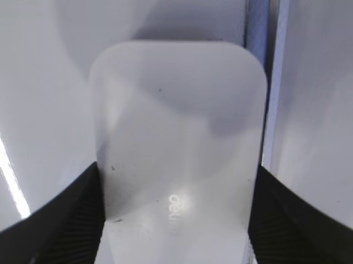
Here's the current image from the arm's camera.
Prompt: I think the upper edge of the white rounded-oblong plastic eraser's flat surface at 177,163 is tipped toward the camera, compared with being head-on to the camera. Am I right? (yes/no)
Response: yes

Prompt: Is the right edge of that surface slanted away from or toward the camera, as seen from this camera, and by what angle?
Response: 1 degree toward

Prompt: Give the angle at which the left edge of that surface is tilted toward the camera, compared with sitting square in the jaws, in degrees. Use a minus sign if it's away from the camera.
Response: -2

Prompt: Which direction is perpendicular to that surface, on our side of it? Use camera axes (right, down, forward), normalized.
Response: (-0.02, 0.37, -0.93)

